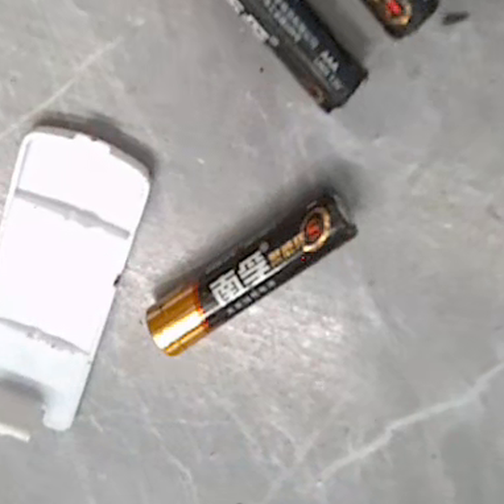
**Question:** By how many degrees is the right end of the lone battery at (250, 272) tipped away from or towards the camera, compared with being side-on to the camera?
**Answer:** Towards the camera by 18 deg

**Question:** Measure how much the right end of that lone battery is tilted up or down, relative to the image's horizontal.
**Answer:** Up by 34 deg

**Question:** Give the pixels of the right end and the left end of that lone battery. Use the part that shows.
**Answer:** (347, 205) and (151, 338)

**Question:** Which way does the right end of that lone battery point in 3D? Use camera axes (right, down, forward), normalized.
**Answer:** x=0.80, y=-0.52, z=-0.29

